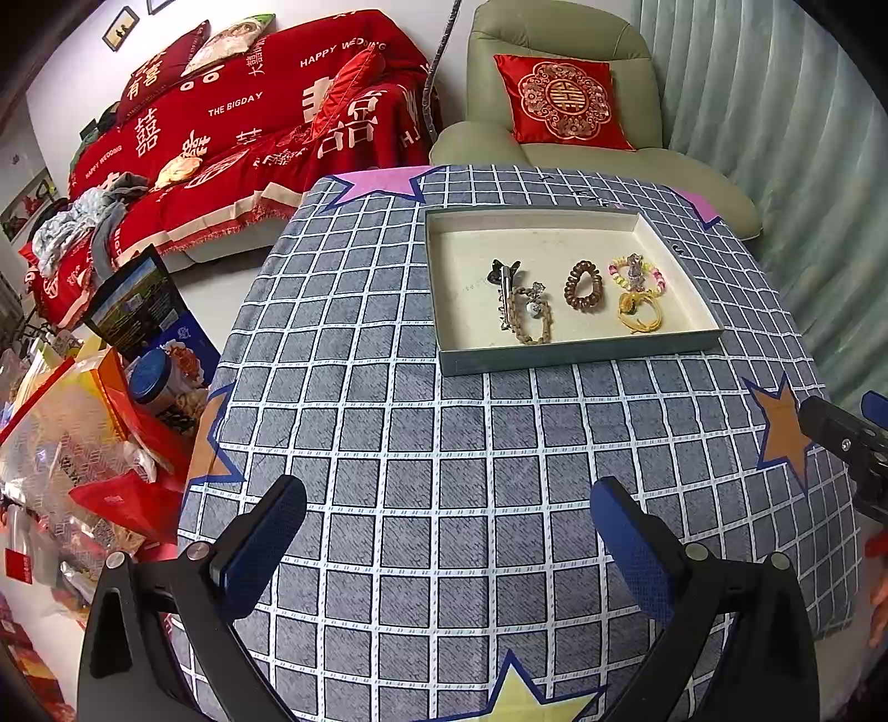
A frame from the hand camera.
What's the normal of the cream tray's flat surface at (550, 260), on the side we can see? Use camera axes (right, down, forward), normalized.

x=-0.05, y=-0.57, z=-0.82

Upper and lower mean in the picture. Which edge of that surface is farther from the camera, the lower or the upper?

upper

